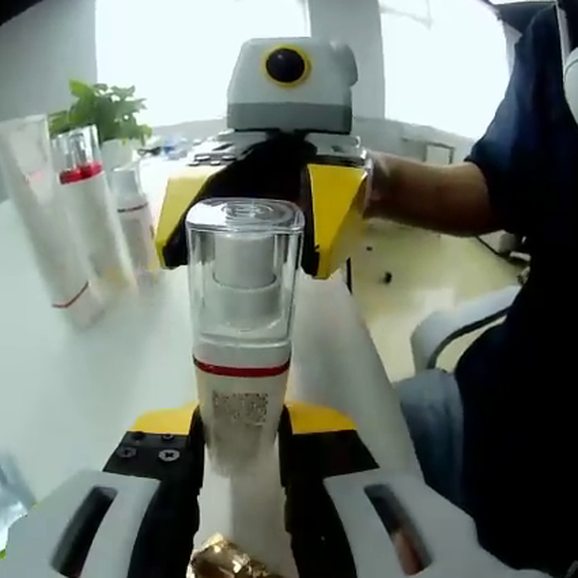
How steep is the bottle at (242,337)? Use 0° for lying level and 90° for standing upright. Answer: 80 degrees
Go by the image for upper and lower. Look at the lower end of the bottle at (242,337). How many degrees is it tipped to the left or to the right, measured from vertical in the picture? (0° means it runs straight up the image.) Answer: Left by 1 degree
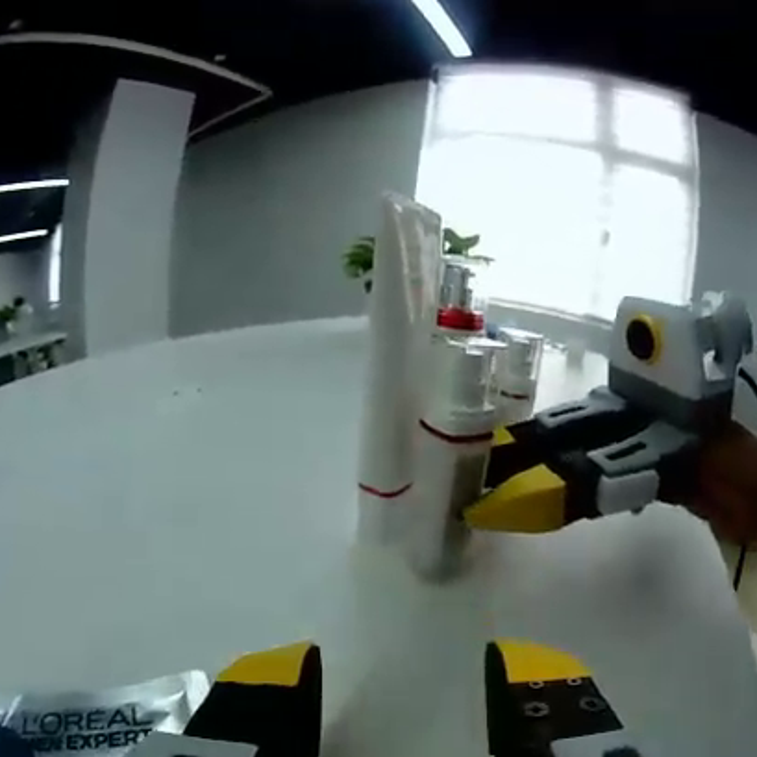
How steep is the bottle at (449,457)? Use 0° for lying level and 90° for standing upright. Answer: 83 degrees
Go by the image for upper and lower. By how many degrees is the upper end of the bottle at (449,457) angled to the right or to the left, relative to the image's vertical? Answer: Right by 9 degrees
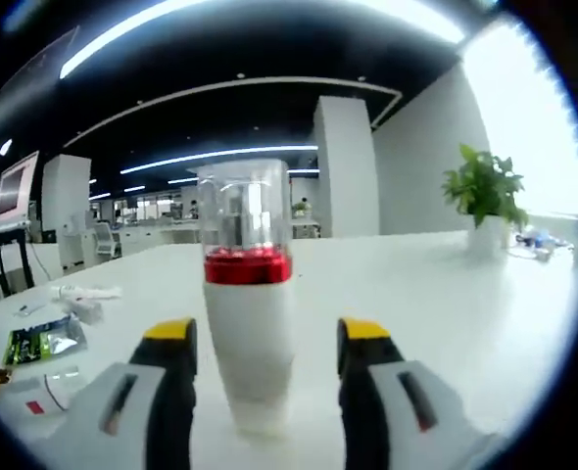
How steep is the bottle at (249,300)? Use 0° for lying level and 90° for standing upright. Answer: 85 degrees
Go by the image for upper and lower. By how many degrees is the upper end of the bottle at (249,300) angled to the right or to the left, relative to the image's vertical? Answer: Left by 4 degrees
